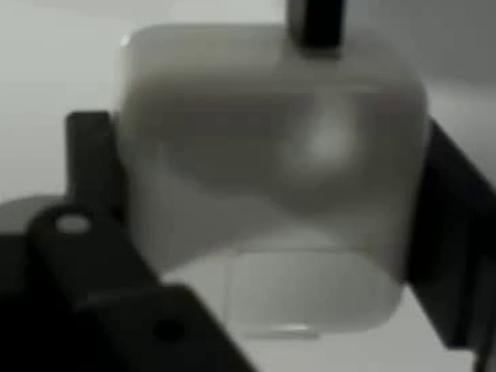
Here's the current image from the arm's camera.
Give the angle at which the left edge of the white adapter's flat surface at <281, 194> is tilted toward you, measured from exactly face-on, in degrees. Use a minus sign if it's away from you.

12

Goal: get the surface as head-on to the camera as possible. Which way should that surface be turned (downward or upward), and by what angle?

turn it 25 degrees up

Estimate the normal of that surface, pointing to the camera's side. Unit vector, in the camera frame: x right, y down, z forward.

(0.16, 0.41, -0.90)

